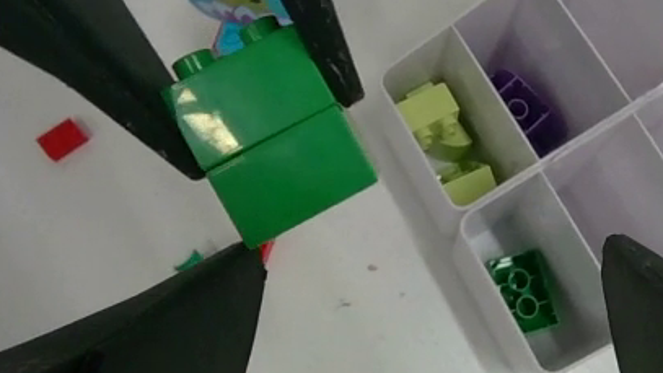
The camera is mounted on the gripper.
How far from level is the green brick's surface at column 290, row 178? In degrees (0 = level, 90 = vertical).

24°

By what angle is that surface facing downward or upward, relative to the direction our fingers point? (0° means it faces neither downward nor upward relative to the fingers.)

44° up

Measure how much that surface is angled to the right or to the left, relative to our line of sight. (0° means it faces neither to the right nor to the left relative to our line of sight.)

8° left

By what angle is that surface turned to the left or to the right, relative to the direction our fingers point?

10° right

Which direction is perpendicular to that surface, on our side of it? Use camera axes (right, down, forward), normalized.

(-0.07, 0.12, -0.99)

